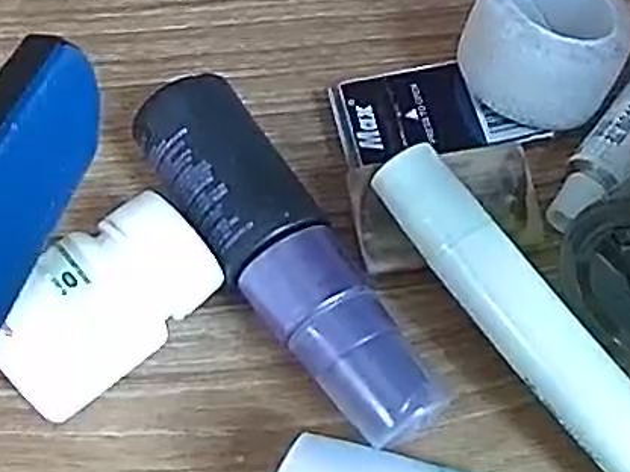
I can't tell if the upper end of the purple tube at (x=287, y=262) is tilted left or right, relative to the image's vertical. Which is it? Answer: left
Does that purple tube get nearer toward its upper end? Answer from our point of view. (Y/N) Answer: N
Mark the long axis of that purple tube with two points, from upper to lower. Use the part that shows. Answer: (x=170, y=83) and (x=417, y=432)
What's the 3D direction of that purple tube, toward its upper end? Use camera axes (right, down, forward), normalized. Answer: [-0.54, -0.80, 0.27]
